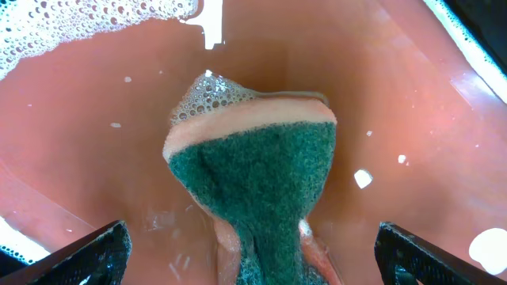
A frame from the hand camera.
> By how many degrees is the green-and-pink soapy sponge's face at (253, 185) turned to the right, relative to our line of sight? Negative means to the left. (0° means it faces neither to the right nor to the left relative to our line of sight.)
-4
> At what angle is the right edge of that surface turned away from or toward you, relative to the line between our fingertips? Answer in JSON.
{"direction": "toward", "degrees": 3}
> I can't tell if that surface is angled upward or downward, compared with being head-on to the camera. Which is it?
Down
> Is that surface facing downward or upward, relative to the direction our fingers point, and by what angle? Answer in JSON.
{"direction": "up", "degrees": 8}
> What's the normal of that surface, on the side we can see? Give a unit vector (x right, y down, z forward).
x=-0.05, y=0.29, z=-0.96
